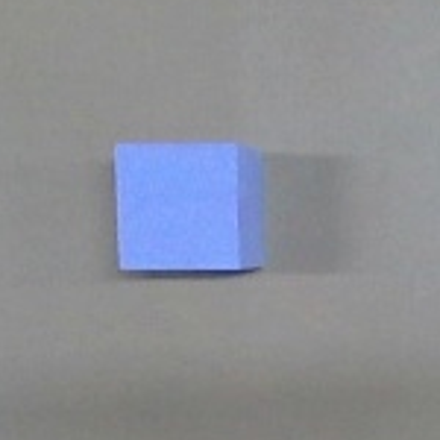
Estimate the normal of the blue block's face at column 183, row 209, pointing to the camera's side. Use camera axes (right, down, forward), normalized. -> [-0.22, 0.01, -0.98]
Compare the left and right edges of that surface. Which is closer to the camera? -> right
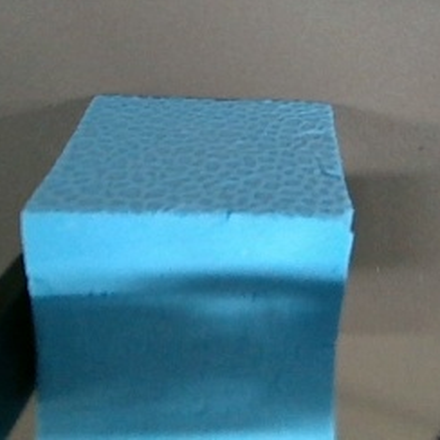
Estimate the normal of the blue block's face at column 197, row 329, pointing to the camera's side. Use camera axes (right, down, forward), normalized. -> [-0.05, 0.50, -0.86]
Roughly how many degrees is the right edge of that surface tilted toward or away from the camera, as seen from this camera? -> 5° toward
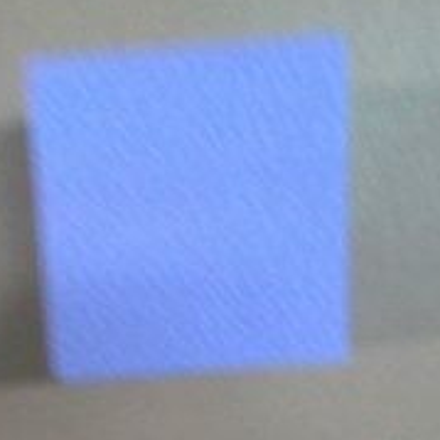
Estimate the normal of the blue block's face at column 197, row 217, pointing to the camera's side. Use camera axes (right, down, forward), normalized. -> [0.11, -0.02, -0.99]
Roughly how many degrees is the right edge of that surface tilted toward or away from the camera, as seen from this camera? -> 5° away
